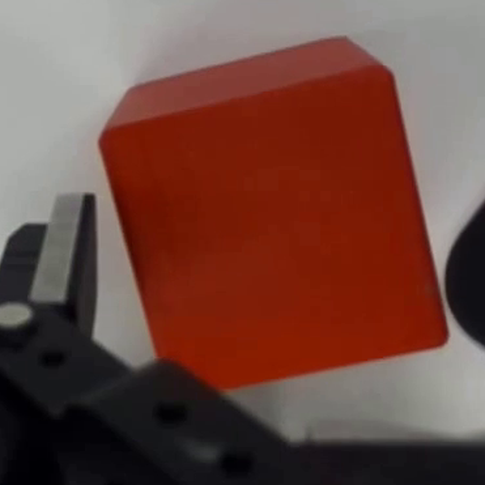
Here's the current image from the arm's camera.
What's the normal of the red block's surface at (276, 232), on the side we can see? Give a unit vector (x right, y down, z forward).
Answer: [-0.05, 0.30, -0.95]
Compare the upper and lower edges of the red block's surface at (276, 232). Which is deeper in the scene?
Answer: The lower edge.
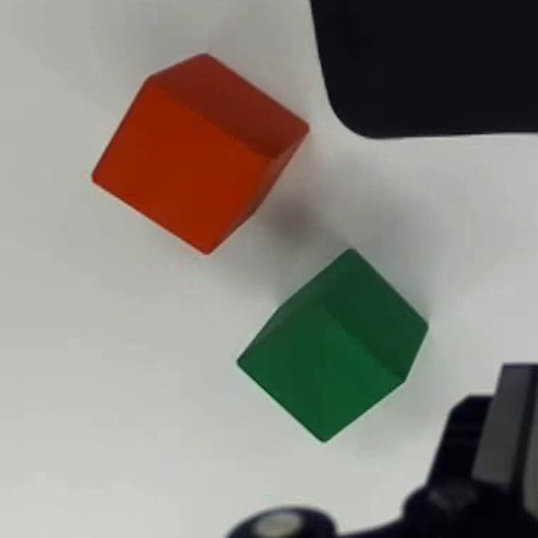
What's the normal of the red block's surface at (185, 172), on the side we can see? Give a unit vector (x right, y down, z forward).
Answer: [-0.34, 0.43, -0.84]
